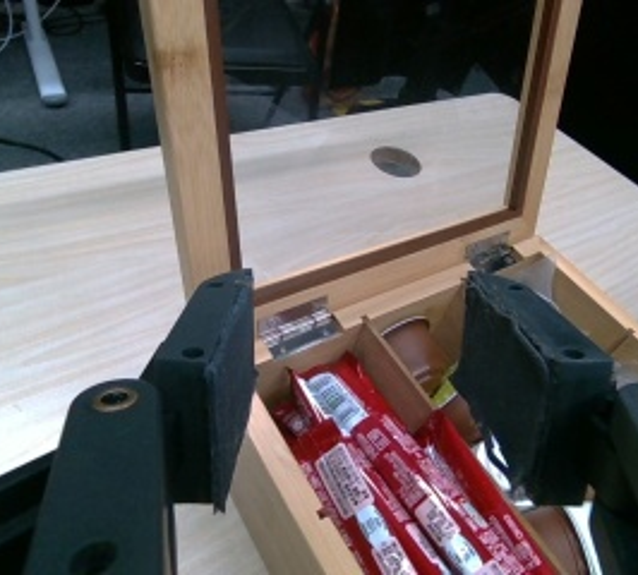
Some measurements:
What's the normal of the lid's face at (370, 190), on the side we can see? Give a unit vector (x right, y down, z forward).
(0.57, 0.39, -0.73)
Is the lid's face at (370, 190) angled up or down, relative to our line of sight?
down
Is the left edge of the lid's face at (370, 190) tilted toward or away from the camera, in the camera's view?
toward the camera
